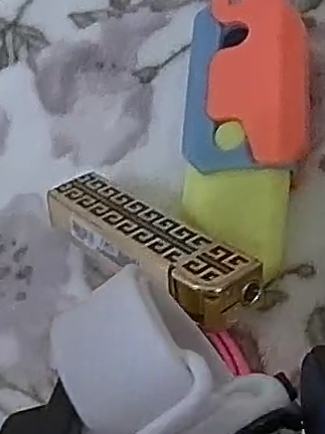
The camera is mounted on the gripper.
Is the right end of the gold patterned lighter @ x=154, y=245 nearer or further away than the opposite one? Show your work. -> Ends: right x=256, y=304; left x=52, y=184
Axis, left to right (right, down, forward): [0.66, 0.35, -0.66]
Result: Nearer.
